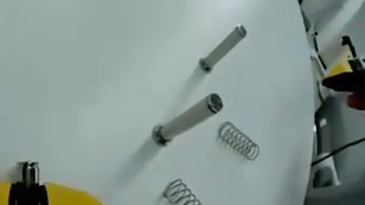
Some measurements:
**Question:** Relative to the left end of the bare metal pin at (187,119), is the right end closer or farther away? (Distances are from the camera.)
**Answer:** closer

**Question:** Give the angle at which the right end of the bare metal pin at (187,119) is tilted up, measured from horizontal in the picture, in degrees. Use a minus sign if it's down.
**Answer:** 31

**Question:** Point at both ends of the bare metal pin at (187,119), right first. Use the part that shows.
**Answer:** (220,98) and (153,139)

